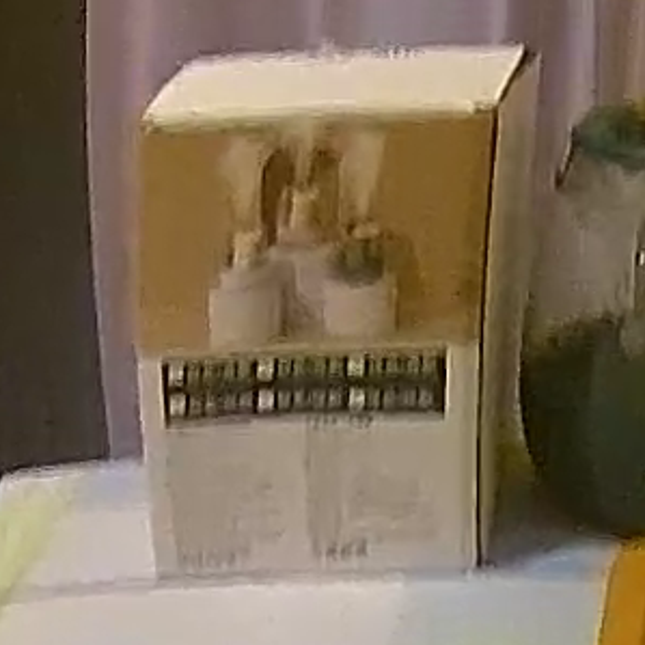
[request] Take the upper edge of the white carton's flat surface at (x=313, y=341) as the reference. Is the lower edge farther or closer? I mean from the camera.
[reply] Farther.
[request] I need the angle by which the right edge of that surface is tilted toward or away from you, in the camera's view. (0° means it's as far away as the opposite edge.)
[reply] 13° toward.
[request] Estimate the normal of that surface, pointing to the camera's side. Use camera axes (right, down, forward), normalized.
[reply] (-0.21, 0.30, -0.93)
